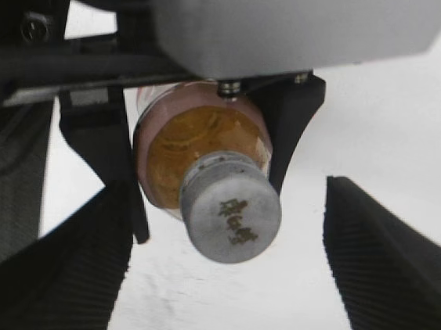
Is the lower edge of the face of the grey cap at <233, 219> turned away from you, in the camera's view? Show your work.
Normal (right, down, forward): x=0.14, y=0.35, z=-0.93
Result: Yes.
